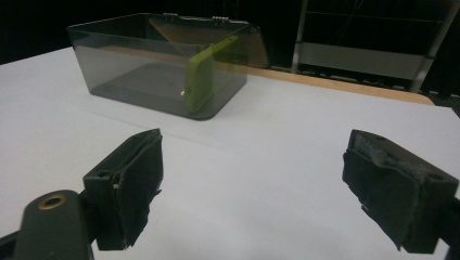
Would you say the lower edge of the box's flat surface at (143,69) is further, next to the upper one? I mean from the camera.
Yes.

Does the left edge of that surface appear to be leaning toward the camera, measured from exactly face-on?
No.

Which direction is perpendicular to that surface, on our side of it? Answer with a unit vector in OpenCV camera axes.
(-0.38, 0.53, -0.76)

